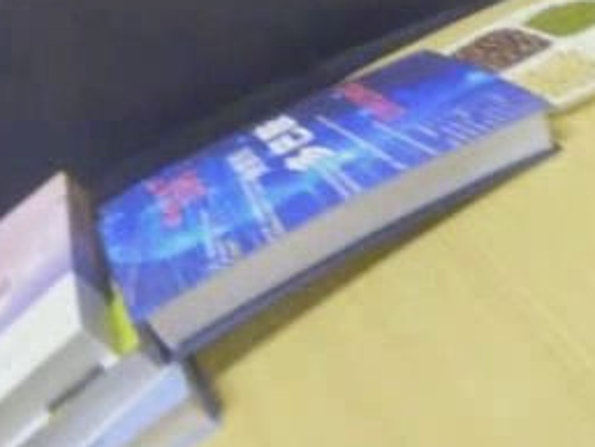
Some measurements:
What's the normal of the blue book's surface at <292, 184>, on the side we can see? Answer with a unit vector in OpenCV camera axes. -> (-0.38, -0.77, -0.51)
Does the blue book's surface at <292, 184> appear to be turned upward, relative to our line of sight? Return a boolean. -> true
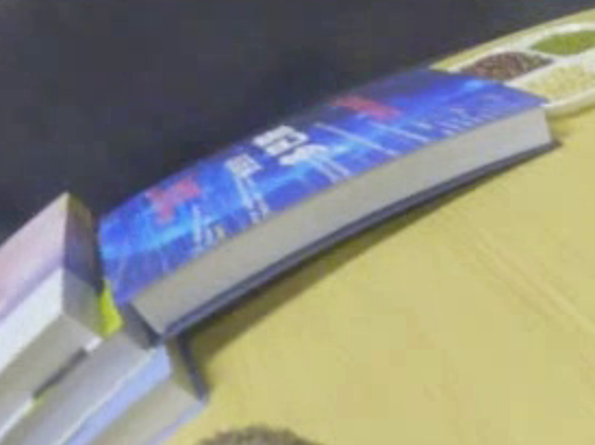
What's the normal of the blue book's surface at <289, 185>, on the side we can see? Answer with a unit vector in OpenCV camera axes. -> (-0.40, -0.81, -0.44)
